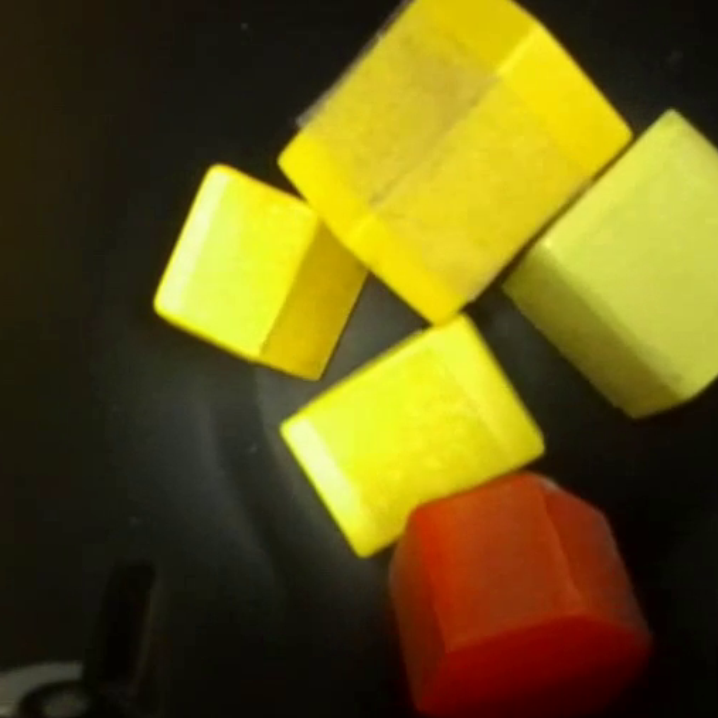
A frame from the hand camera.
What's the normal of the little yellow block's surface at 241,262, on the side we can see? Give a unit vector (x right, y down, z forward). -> [-0.03, 0.08, -1.00]
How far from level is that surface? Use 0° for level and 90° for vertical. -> 8°
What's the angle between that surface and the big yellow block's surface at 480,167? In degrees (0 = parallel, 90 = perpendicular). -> 10°
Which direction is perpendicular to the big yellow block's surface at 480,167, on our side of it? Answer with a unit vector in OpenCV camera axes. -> [0.12, 0.18, -0.98]
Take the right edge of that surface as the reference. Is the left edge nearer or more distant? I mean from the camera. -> Nearer
